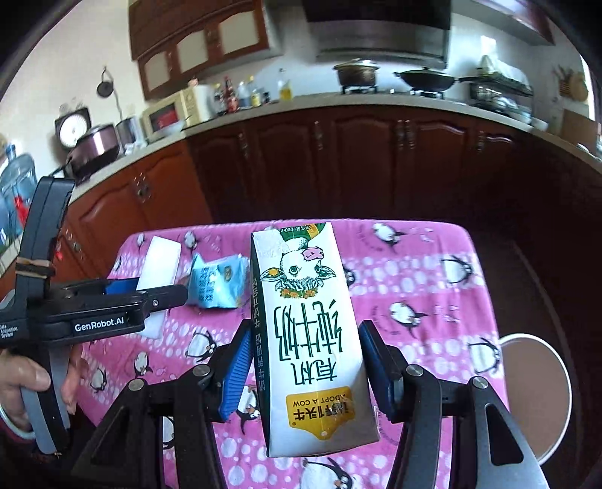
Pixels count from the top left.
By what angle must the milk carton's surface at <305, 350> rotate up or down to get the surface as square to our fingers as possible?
Turn it 45° down

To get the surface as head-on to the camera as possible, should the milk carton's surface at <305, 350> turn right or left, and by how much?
Turn it 2° right

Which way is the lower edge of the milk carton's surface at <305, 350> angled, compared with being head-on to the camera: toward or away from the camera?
Toward

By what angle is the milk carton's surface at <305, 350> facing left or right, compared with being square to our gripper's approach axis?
4° left

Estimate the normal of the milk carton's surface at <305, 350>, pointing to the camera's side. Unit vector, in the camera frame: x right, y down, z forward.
x=-0.05, y=-0.58, z=-0.81

